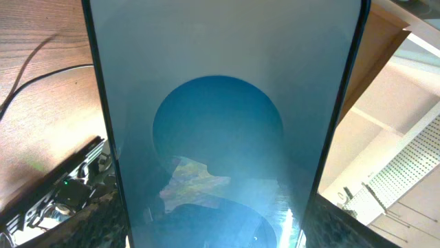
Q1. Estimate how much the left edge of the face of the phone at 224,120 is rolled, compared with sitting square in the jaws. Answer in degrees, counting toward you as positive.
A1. -1

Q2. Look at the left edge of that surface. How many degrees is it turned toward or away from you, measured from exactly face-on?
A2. 0°

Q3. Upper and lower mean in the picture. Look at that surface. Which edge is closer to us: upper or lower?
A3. Upper

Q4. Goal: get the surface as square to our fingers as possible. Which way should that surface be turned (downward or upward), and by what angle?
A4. Turn it down by 4°

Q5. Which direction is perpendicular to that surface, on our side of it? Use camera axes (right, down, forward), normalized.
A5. (-0.02, 0.38, -0.93)

